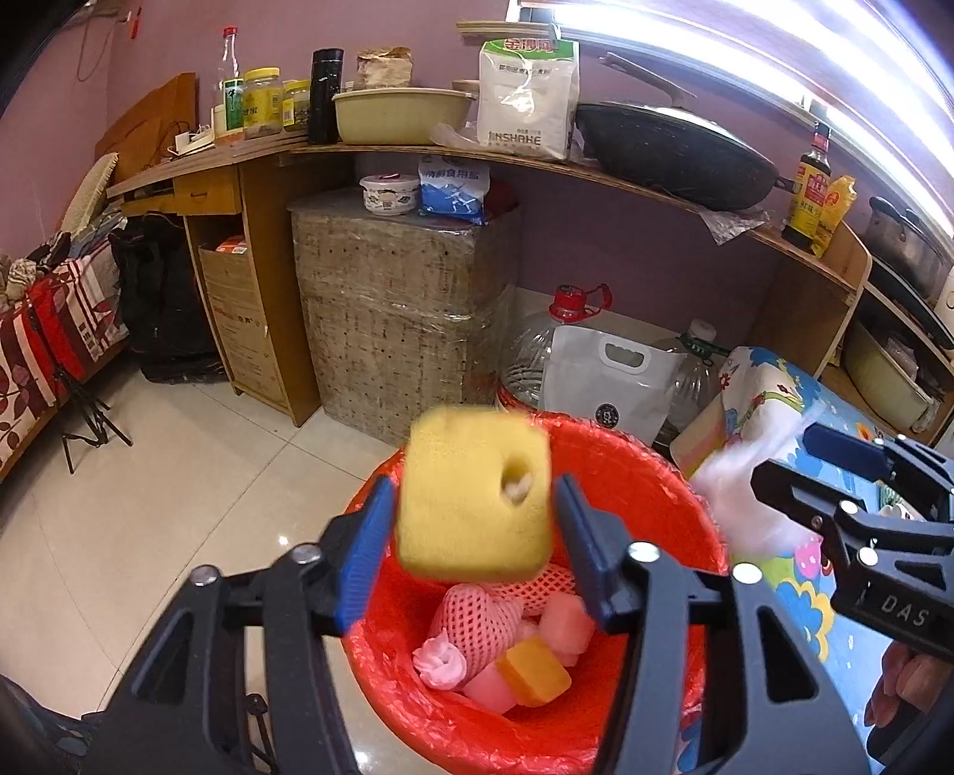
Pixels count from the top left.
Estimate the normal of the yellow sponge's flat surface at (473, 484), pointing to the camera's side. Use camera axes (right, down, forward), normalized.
[0.08, -0.69, -0.72]

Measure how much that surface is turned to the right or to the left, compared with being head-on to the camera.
right by 5 degrees

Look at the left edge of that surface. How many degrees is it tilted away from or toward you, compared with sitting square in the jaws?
toward by 3 degrees

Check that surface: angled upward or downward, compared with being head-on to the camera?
up

